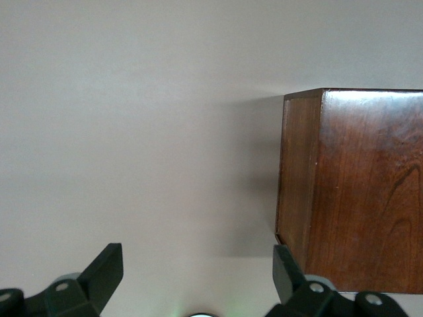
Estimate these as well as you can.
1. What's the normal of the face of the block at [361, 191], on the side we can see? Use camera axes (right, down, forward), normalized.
(0.00, 0.19, -0.98)
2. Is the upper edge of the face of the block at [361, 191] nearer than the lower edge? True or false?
true
